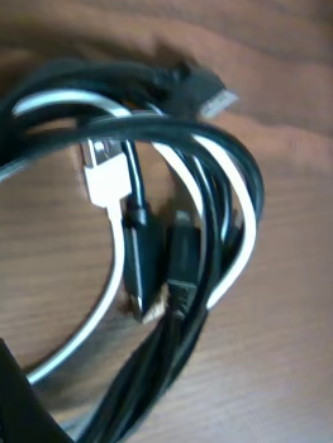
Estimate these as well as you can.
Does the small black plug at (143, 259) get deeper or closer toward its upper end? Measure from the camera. closer
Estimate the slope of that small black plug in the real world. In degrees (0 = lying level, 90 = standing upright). 1 deg
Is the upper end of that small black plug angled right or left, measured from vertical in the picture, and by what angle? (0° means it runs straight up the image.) 2 deg left
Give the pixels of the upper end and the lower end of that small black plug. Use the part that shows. (141, 200) and (144, 321)
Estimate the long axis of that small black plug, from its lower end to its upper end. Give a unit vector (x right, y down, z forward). [-0.01, -0.94, -0.35]
